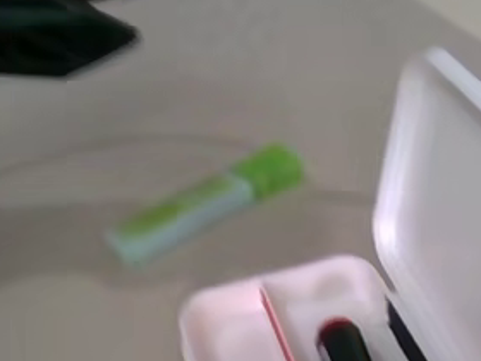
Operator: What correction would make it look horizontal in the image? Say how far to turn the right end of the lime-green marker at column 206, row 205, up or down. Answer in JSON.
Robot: {"turn": "down", "degrees": 28}
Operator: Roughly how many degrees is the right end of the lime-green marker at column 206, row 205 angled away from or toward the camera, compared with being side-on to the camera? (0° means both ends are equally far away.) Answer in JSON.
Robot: {"direction": "away", "degrees": 21}
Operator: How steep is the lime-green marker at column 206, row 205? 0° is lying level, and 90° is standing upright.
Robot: 0 deg
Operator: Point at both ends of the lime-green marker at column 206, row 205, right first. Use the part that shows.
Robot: column 297, row 156 and column 115, row 253
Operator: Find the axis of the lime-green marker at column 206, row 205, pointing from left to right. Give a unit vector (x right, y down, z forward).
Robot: x=0.82, y=-0.42, z=0.40
